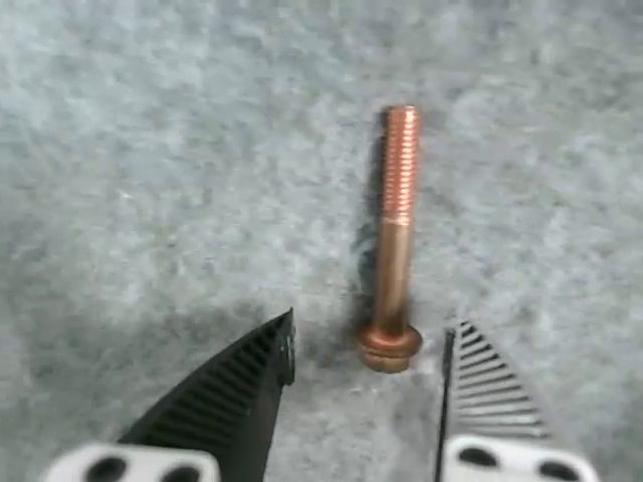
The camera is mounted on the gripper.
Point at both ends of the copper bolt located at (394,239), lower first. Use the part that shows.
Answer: (386,372) and (403,105)
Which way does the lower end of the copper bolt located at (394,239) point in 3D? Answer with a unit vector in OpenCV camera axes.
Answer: (-0.01, 0.94, 0.35)
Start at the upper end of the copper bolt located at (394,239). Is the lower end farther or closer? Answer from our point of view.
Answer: Farther
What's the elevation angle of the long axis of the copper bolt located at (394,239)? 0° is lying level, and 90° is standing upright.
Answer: 2 degrees
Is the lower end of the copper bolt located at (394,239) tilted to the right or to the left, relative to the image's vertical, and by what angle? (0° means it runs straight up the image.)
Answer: 4 degrees to the left
